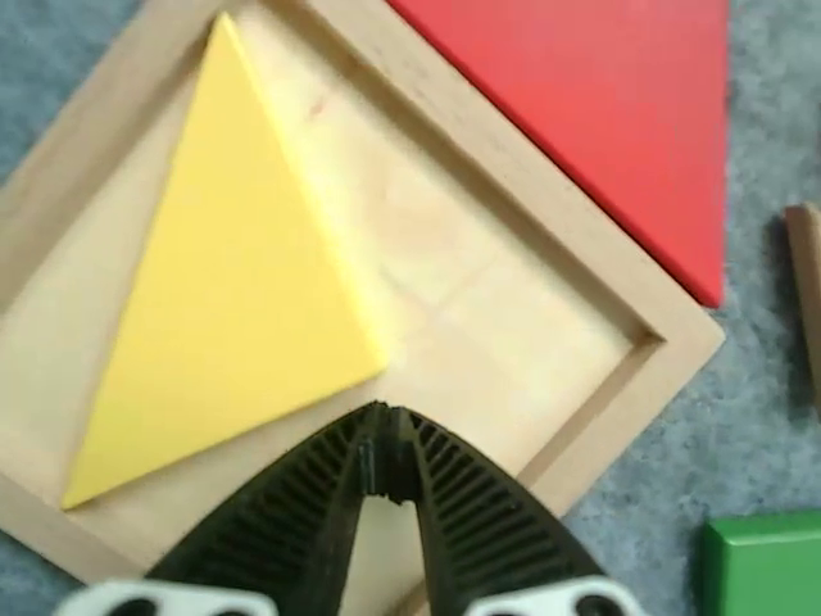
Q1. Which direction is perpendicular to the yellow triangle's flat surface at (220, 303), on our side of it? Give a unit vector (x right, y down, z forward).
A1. (0.05, 0.17, -0.98)

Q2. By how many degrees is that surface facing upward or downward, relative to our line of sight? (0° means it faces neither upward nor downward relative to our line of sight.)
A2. Down by 10 degrees.

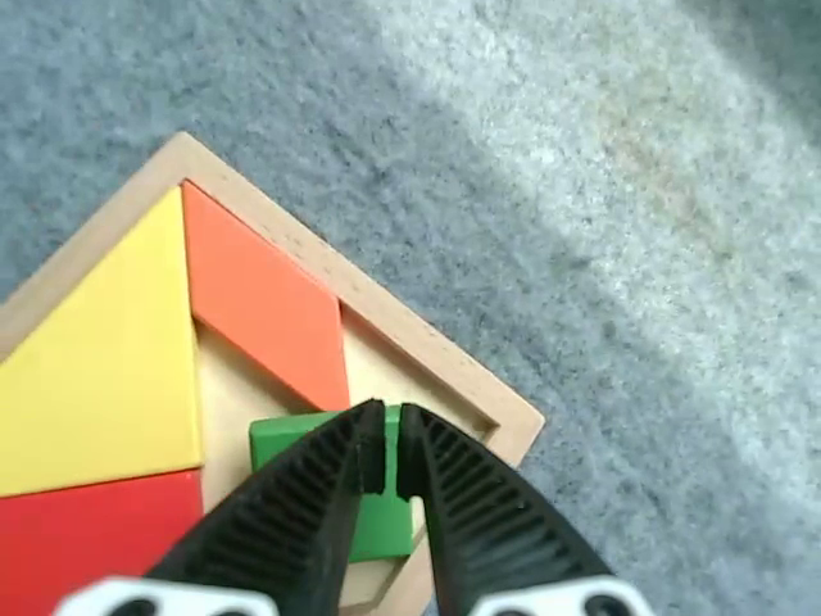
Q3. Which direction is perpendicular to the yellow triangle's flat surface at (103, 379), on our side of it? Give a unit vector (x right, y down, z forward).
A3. (0.16, -0.21, -0.96)

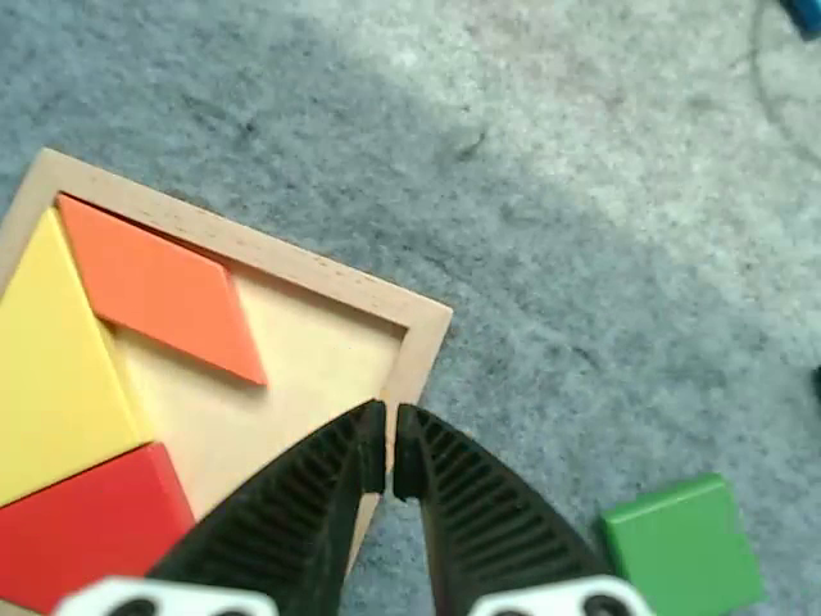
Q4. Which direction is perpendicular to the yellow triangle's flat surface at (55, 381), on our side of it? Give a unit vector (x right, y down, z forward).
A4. (0.02, -0.09, -1.00)

